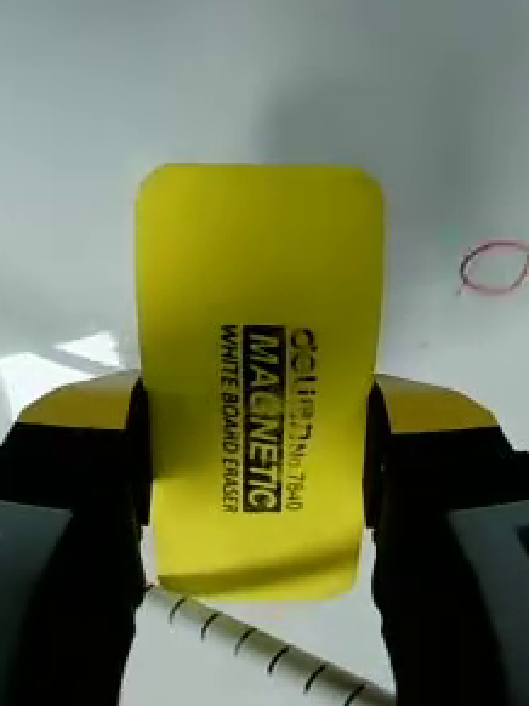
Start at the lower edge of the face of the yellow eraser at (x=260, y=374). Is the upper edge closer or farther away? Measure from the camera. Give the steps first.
Normal (right, down, forward): (0.02, 0.28, -0.96)
Result: closer

